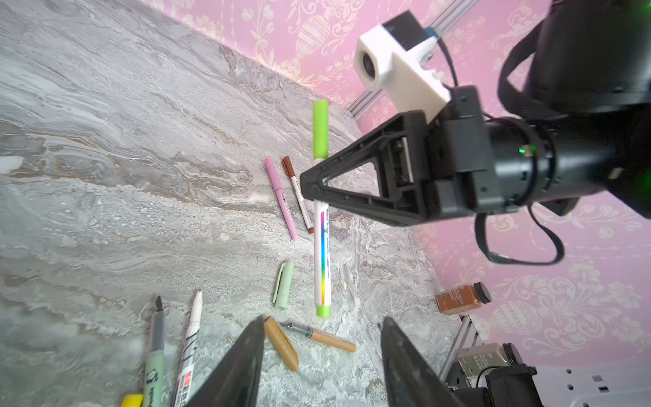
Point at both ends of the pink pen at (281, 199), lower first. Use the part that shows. (295, 240) and (267, 157)
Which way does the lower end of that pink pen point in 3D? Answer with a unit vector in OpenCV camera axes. x=0.38, y=0.88, z=-0.29
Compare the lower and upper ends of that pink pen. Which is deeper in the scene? the upper end
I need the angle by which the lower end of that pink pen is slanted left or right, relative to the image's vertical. right by 19°
